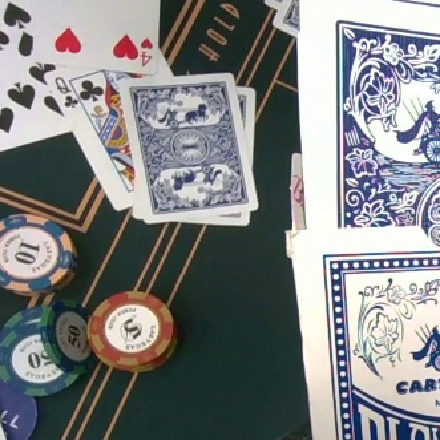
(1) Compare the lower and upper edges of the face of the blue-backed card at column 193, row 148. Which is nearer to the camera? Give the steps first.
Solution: Normal (right, down, forward): x=-0.18, y=-0.26, z=-0.95
Result: the lower edge
